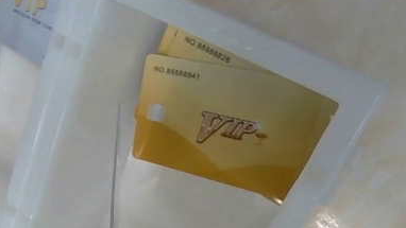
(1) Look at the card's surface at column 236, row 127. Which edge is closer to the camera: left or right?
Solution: right
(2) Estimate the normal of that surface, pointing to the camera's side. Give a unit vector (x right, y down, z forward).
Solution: [-0.36, 0.06, -0.93]
